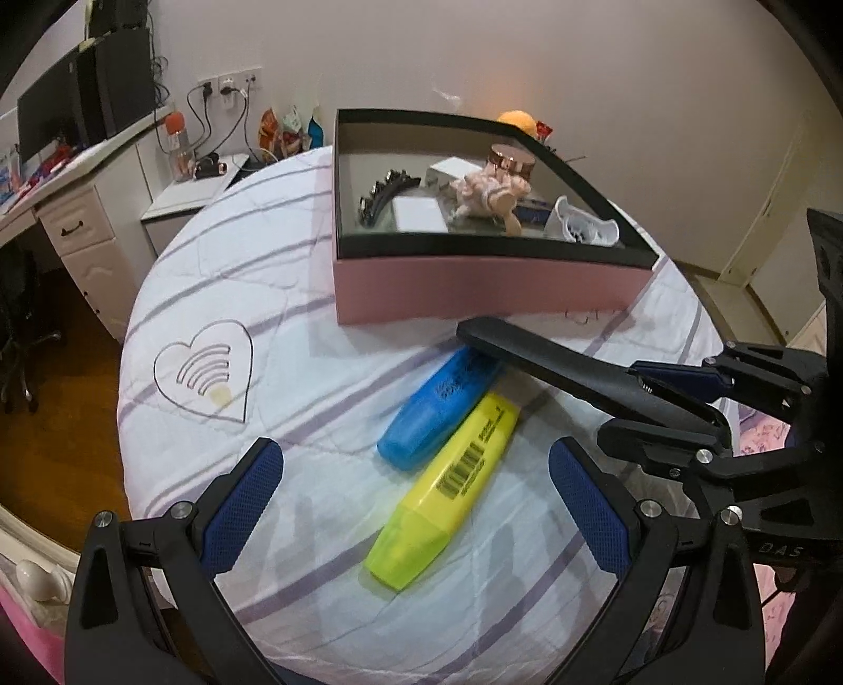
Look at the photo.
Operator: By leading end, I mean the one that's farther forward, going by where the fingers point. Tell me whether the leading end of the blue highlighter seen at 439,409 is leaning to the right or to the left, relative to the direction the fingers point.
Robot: To the right.
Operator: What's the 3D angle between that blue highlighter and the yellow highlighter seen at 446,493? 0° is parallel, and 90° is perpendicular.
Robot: 6 deg.
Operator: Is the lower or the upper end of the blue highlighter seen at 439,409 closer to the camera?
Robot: The lower end.
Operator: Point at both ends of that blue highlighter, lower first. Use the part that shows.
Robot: 390,465 and 487,351
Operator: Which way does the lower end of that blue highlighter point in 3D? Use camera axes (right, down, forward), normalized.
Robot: x=-0.60, y=0.57, z=-0.56
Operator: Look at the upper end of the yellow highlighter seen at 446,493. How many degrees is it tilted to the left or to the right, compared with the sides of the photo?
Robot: 33 deg to the right.
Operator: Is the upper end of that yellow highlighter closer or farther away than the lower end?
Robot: Farther away.
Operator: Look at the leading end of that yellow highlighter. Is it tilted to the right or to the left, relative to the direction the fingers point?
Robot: To the right.
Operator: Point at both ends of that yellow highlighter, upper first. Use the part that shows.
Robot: 503,396 and 382,583
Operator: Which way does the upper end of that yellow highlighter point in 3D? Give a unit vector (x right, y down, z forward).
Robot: x=0.53, y=-0.57, z=0.63
